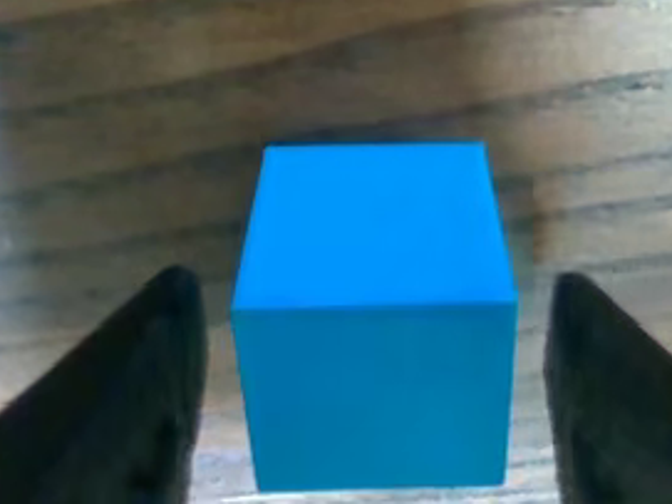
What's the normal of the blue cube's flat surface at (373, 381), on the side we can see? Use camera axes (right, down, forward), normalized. x=-0.02, y=0.61, z=-0.79
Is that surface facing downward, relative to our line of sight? yes
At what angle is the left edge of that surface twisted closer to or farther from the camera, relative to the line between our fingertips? closer to the camera by 5 degrees
